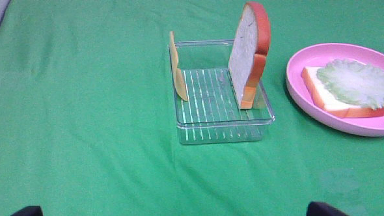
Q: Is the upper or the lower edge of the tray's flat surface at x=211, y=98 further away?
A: upper
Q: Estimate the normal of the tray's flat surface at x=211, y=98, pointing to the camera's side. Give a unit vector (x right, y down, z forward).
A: [0.05, -0.72, -0.70]
